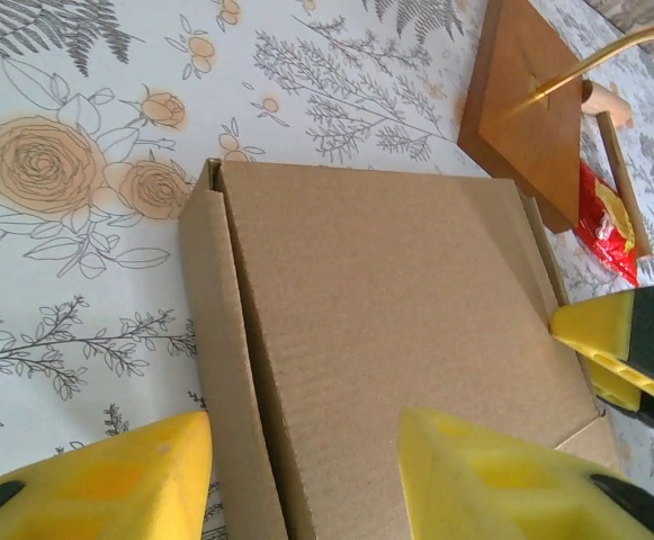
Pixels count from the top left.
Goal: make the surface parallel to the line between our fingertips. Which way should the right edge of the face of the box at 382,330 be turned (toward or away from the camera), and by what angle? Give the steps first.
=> Normal (right, down, forward): (0.57, -0.31, -0.76)
Line between the fingertips: (1.00, -0.02, 0.05)
Result: Turn it 33° toward the camera.
